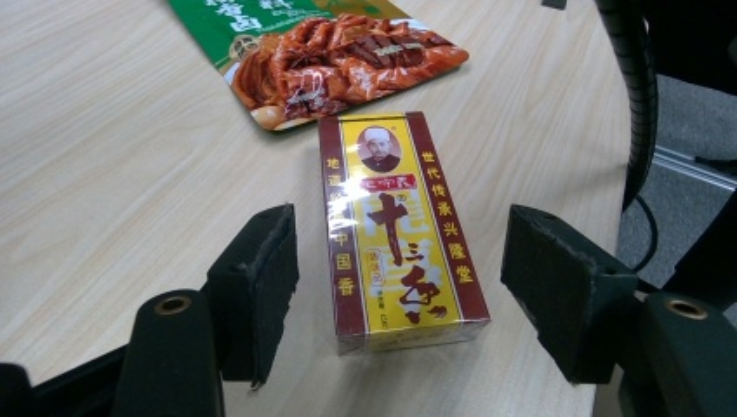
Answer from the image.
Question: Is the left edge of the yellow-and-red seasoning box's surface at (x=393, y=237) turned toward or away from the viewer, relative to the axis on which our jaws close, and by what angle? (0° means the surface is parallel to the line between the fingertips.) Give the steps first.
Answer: Normal (right, down, forward): x=0.04, y=-0.59, z=-0.81
Line between the fingertips: x=1.00, y=0.00, z=0.00
Result: 2 degrees toward the viewer

